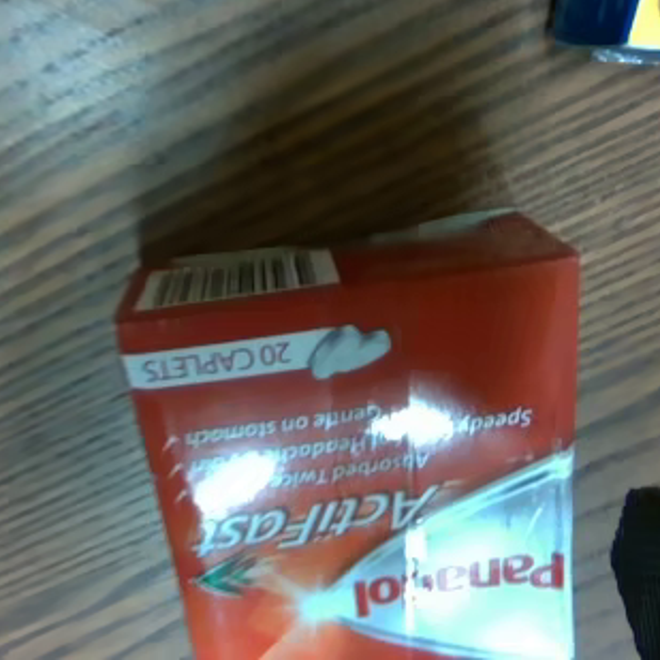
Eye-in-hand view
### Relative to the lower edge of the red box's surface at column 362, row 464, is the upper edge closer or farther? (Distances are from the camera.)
closer

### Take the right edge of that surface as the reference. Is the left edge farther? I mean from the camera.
no

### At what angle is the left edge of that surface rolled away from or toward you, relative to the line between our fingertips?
toward me by 3 deg

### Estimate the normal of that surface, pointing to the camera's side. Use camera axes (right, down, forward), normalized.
(0.11, 0.41, -0.91)

